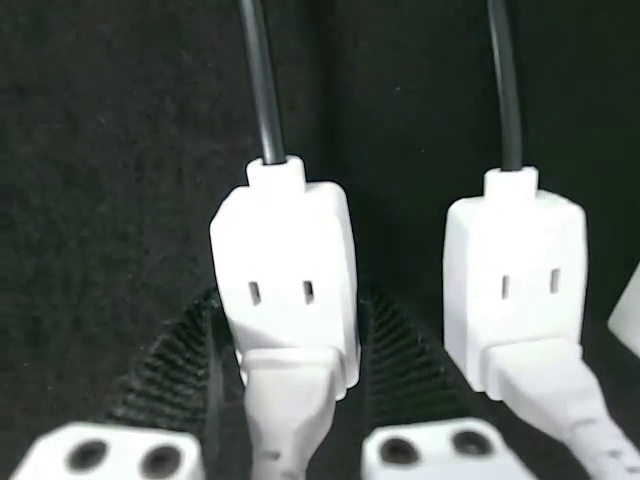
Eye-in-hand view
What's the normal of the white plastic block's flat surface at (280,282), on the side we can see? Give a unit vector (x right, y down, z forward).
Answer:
[-0.07, 0.35, -0.93]
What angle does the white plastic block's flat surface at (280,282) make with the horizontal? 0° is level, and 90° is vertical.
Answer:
5°.
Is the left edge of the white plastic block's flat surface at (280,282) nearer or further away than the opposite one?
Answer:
Further away.
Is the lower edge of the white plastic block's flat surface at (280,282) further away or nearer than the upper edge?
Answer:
Further away.
